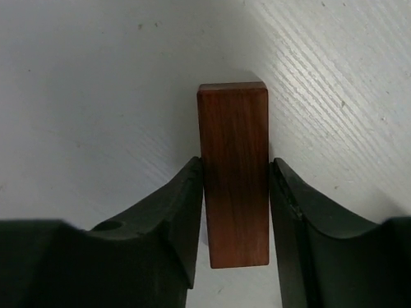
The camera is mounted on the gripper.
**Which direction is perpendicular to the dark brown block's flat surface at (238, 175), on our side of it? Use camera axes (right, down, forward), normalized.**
x=-0.03, y=0.41, z=-0.91

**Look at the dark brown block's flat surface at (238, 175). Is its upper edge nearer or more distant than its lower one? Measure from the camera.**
nearer

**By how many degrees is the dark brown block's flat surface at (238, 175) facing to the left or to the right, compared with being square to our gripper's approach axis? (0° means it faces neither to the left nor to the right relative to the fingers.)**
4° right

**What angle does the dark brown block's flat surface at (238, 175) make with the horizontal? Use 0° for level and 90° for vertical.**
1°

